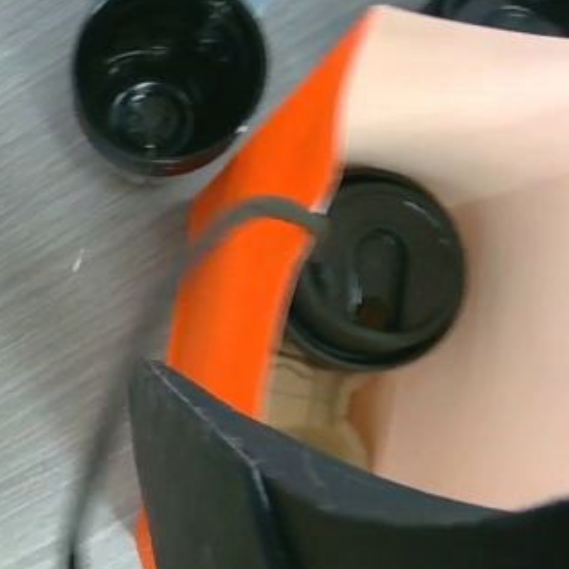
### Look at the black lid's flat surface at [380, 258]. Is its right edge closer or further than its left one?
Further.

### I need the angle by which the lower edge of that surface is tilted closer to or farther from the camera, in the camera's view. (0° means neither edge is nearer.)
Closer to the camera by 7 degrees.

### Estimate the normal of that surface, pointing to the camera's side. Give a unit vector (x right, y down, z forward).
(0.36, -0.08, -0.93)

